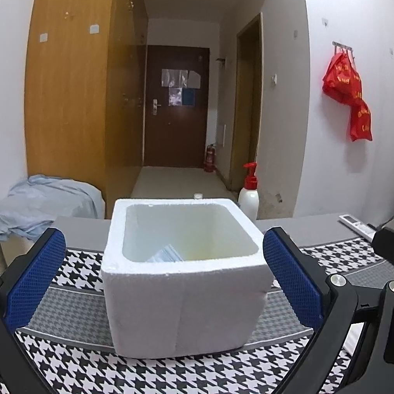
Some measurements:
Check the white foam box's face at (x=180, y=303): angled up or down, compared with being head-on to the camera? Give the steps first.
Normal (right, down, forward): x=0.24, y=0.37, z=-0.90
Result: Down.
